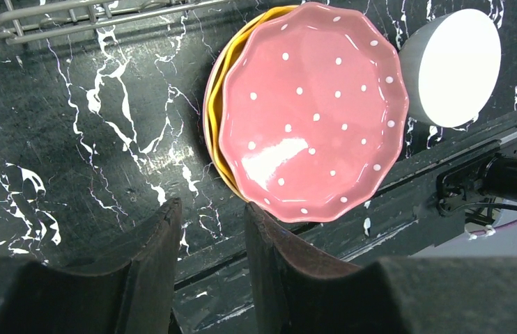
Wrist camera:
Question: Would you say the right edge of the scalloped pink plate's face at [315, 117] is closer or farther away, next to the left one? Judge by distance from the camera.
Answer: Farther away.

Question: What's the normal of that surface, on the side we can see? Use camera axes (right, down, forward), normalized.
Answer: [0.41, 0.17, -0.90]

